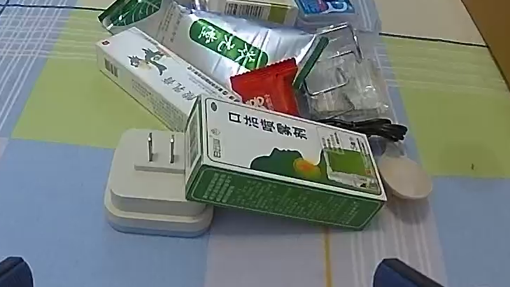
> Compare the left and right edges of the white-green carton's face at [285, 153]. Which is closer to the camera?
The left edge
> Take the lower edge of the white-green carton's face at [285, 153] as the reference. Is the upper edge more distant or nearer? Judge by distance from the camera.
More distant
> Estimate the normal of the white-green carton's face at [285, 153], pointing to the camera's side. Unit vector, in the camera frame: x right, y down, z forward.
(0.38, -0.66, -0.65)
